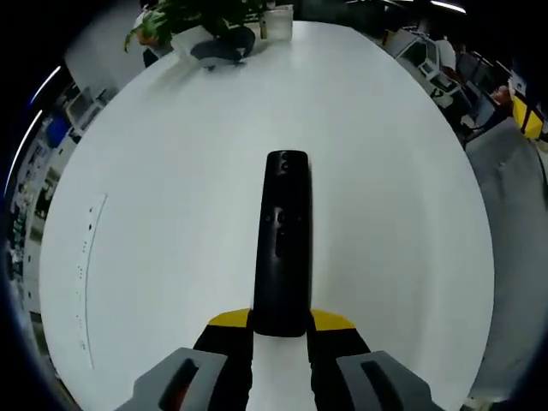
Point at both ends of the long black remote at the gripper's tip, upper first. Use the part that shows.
(x=289, y=150) and (x=278, y=336)
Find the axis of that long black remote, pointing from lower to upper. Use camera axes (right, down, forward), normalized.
x=0.07, y=-0.92, z=0.39
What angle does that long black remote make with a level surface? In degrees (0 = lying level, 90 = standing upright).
1°
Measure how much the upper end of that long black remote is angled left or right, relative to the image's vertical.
right by 3°
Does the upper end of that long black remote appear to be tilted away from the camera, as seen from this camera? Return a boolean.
true
